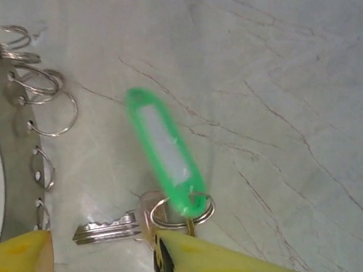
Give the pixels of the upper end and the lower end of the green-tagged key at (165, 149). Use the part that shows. (138, 85) and (193, 217)
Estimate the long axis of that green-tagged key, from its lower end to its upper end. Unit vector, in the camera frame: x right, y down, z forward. x=-0.39, y=-0.92, z=0.10
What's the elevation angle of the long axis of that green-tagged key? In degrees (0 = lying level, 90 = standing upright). 1°
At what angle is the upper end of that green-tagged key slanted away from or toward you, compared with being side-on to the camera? 5° away from me
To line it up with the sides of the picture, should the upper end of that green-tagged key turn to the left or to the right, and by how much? Turn it 23° to the right
